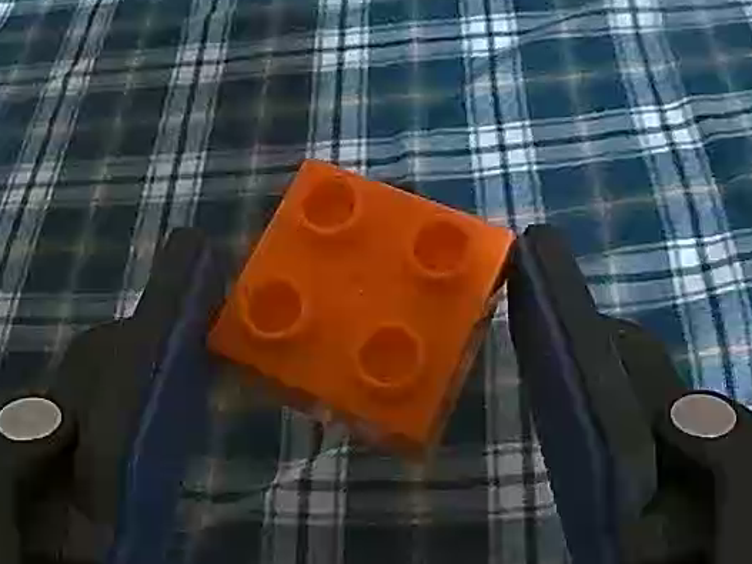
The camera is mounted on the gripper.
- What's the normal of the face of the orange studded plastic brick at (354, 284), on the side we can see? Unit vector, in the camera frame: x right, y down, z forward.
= (-0.06, -0.35, -0.93)
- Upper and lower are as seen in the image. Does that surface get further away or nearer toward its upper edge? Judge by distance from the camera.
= further away
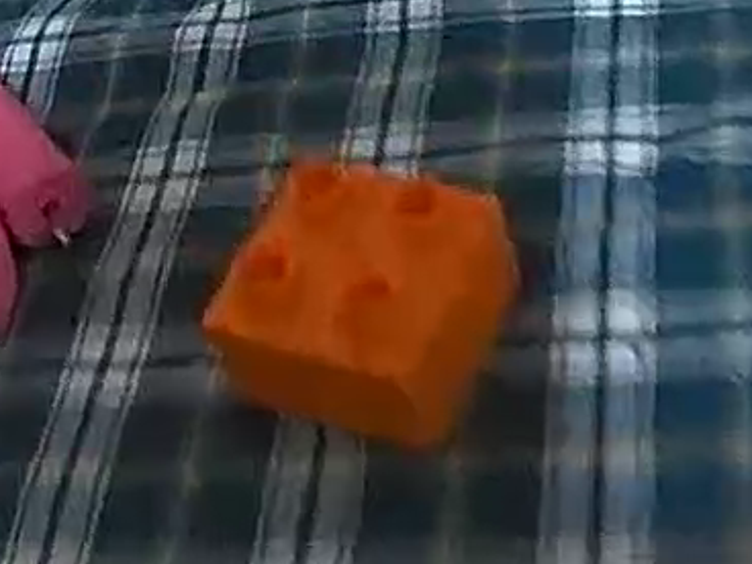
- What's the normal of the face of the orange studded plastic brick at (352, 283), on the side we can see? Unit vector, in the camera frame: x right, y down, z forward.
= (-0.25, -0.53, -0.81)
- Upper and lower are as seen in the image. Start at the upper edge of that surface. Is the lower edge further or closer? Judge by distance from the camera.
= closer
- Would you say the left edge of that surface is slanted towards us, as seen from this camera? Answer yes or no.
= no
